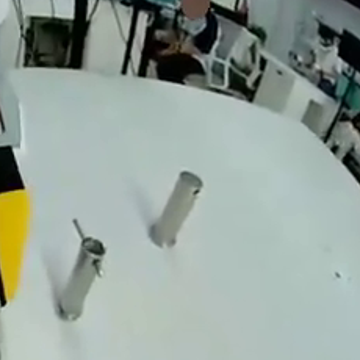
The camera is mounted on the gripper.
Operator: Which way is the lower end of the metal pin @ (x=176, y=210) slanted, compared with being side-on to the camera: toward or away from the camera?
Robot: away
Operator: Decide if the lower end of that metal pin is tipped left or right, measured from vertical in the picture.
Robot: left
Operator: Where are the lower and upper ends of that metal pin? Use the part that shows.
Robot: (x=157, y=245) and (x=193, y=174)
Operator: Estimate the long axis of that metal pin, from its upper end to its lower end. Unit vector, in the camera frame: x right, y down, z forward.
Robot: [-0.40, 0.79, 0.46]
